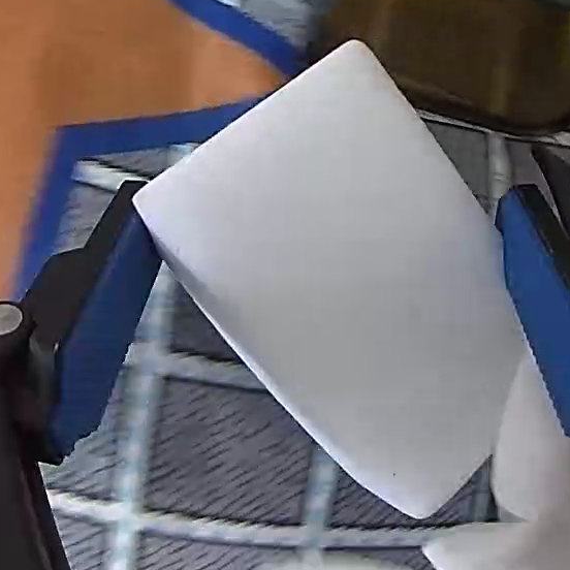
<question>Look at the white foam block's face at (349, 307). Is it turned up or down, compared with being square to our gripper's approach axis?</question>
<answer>up</answer>
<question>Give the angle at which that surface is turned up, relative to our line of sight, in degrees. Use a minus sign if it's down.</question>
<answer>-10</answer>
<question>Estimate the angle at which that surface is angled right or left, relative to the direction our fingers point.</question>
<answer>right by 8°</answer>
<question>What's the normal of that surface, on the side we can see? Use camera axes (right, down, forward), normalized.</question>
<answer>x=0.07, y=0.14, z=-0.99</answer>
